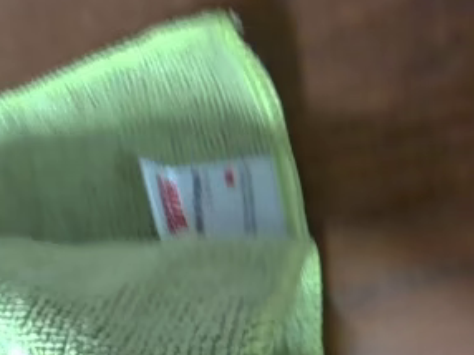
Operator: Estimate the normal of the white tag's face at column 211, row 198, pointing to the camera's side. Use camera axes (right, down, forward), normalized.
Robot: [-0.32, -0.12, -0.94]
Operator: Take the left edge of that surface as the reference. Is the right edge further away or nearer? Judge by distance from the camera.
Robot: Nearer.
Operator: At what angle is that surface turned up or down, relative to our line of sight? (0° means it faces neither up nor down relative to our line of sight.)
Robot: Up by 5°.
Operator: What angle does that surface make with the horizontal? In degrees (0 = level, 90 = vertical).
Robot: 4°.
